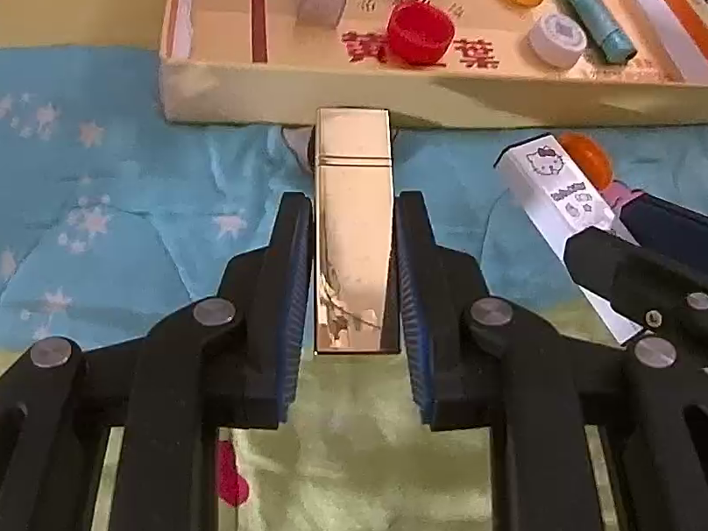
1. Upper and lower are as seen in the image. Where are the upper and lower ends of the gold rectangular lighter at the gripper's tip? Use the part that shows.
(359,108) and (348,354)
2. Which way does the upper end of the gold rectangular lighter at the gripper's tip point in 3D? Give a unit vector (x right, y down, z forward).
(0.04, -0.99, 0.15)
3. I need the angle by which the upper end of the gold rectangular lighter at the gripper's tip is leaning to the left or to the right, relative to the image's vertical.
2° right
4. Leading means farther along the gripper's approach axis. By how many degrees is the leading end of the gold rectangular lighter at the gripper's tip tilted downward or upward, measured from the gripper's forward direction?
45° up
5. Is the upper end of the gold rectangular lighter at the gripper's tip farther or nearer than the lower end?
farther
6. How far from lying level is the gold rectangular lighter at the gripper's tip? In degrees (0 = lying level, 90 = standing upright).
15°
